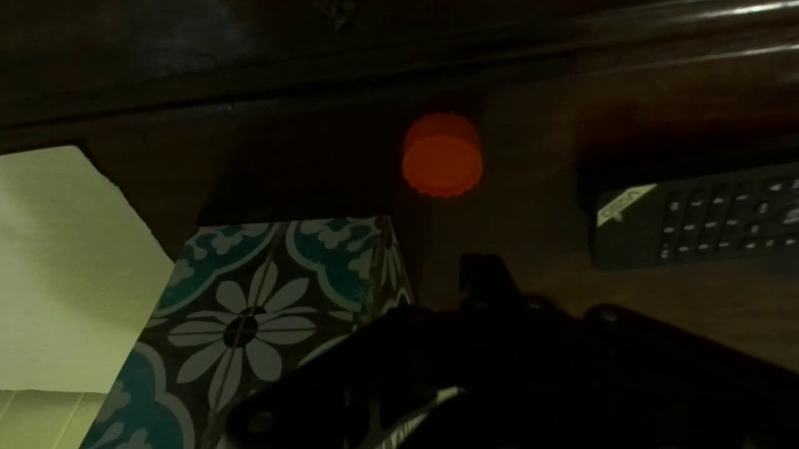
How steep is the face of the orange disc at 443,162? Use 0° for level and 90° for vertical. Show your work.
Normal (right, down, forward): x=-0.15, y=0.60, z=-0.79
Up: x=-0.09, y=0.74, z=-0.67
Result: 11°
